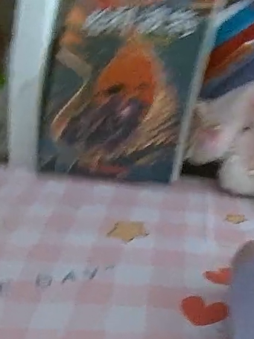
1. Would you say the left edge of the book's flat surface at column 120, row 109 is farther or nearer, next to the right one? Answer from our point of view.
farther
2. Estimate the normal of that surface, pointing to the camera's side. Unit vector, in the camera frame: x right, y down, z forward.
x=-0.37, y=0.05, z=-0.93
